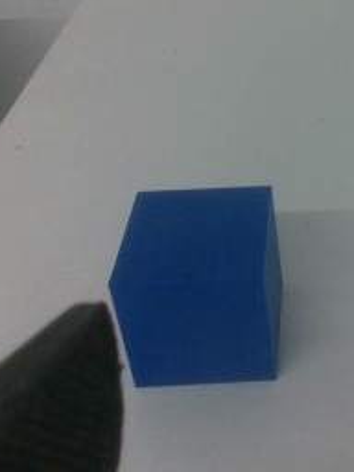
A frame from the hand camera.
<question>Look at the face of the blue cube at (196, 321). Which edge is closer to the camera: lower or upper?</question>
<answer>upper</answer>
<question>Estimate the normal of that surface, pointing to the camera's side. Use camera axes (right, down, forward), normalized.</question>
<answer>x=-0.10, y=0.65, z=-0.75</answer>
